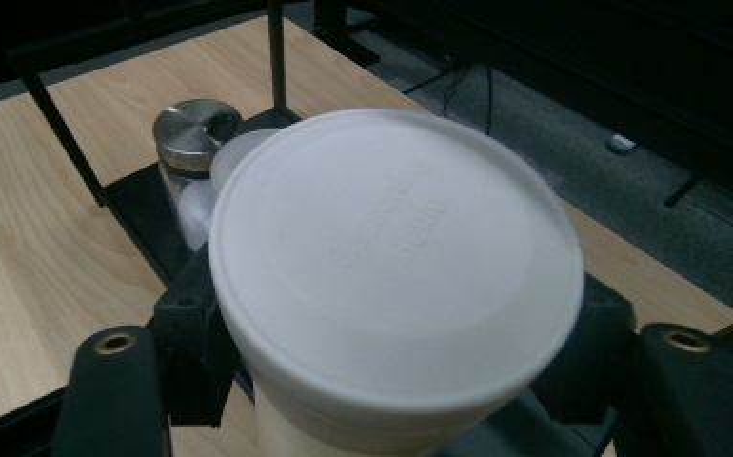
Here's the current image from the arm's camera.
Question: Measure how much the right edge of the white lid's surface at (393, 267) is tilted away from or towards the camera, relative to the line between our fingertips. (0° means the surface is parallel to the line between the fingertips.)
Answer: 2 degrees away from the camera.

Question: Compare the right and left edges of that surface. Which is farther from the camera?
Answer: The right edge.

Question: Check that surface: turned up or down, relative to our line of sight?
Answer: Up.

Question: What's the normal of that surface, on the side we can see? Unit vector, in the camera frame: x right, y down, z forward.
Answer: [0.11, -0.58, -0.81]

